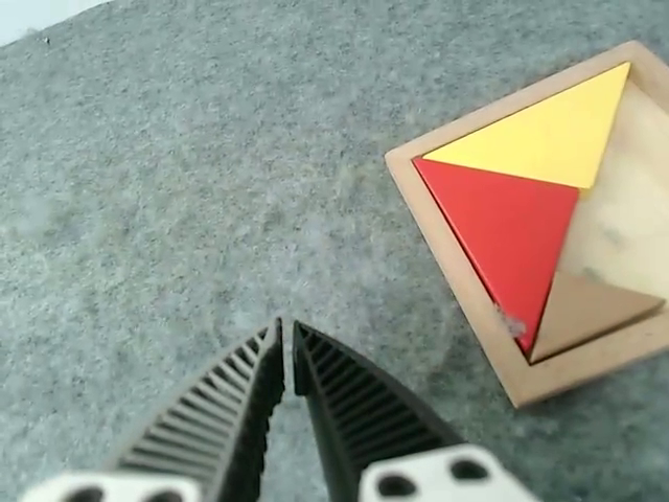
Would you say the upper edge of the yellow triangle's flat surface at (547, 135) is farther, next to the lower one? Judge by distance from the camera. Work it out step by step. Normal (right, down, forward): [-0.27, -0.48, -0.84]
Result: yep
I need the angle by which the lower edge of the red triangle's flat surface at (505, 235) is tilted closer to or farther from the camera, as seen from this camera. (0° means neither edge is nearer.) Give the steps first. Normal (right, down, forward): [-0.28, -0.47, -0.84]
Result: 30 degrees closer
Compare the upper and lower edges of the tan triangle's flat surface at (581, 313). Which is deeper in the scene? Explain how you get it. Normal (right, down, forward): [-0.26, -0.45, -0.86]
Result: upper
